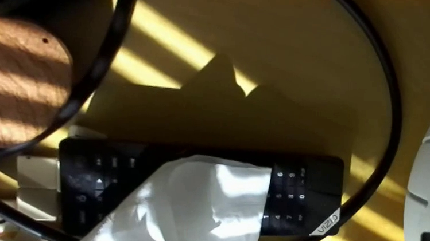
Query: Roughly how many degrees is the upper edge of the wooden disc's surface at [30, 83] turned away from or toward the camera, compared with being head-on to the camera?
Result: toward the camera by 12°
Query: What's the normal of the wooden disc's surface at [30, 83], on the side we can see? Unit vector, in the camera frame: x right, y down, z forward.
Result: x=0.19, y=0.26, z=-0.95
